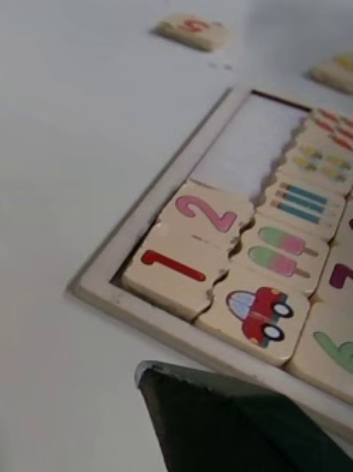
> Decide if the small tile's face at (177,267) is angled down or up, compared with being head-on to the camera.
Up
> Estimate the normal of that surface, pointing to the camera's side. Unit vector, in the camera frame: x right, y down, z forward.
x=0.38, y=-0.73, z=-0.57
